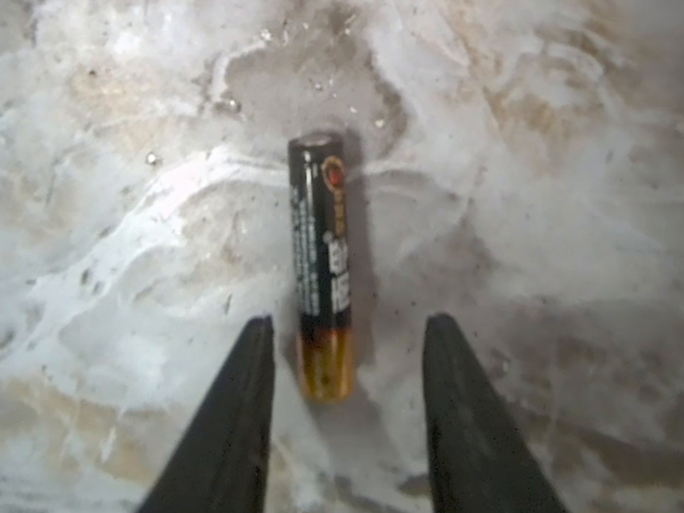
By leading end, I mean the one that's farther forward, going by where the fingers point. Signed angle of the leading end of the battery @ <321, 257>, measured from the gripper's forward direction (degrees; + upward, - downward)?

66

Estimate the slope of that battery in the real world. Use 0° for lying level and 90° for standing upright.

2°

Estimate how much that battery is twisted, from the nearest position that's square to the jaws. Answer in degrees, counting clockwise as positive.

-2

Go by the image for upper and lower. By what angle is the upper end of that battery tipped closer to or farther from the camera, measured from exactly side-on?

closer by 25°

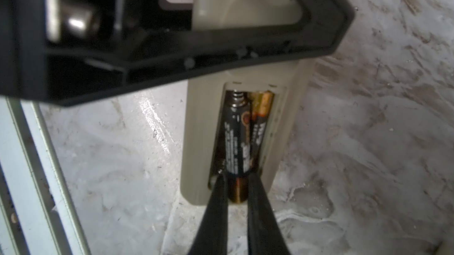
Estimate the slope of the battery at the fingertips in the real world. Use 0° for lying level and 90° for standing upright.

19°

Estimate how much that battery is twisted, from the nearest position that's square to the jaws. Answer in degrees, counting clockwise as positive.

0

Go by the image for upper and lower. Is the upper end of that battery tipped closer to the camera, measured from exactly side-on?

yep

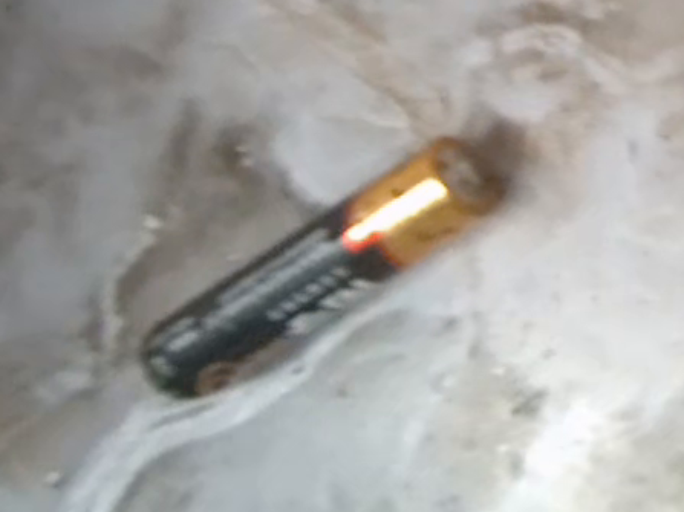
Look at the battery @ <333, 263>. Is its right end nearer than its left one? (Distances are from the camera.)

yep

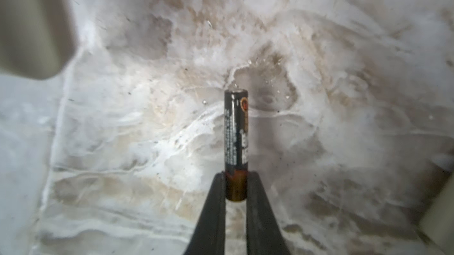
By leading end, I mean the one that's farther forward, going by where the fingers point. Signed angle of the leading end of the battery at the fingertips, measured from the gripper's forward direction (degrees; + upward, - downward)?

58

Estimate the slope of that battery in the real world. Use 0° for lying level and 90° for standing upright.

5°

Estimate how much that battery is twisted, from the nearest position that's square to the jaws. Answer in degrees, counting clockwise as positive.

1

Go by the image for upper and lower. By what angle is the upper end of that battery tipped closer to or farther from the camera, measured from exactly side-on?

closer by 15°

